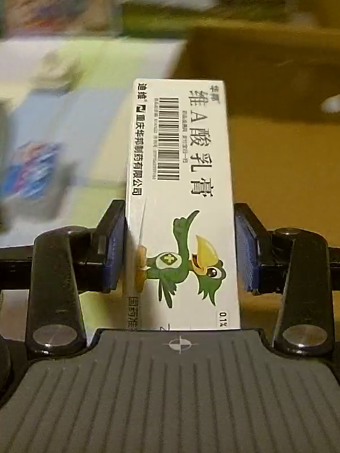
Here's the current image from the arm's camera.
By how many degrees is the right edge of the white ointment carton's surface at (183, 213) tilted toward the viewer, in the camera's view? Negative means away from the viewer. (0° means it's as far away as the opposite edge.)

-3

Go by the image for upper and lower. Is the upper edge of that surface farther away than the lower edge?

yes

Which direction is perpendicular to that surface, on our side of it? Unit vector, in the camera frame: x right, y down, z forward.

(0.02, -0.35, -0.94)

